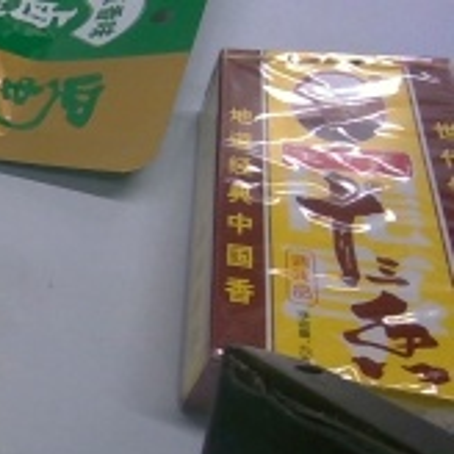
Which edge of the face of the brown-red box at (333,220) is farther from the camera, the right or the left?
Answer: the right edge
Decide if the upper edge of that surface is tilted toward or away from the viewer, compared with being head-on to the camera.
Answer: away from the viewer
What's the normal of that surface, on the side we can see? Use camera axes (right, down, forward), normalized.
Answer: (0.26, -0.69, -0.67)
